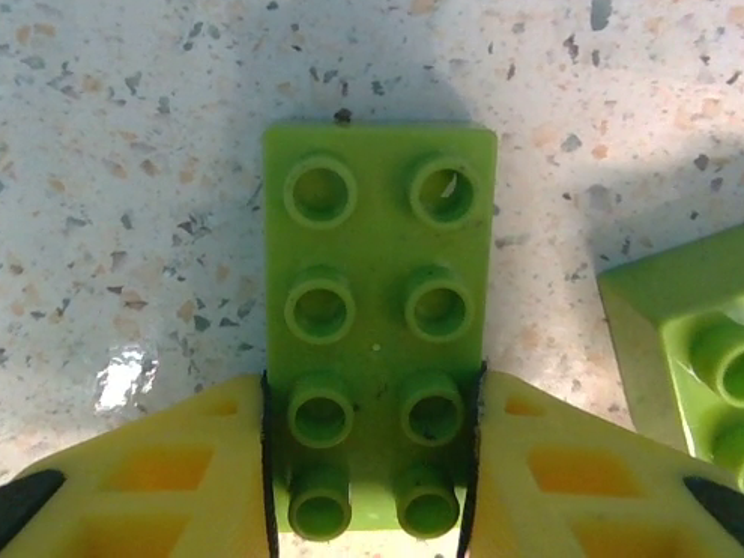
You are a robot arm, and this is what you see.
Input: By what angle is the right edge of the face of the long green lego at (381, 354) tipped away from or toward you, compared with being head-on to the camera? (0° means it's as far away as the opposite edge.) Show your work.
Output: Normal (right, down, forward): (0.06, 0.35, -0.93)
Result: 5 degrees away
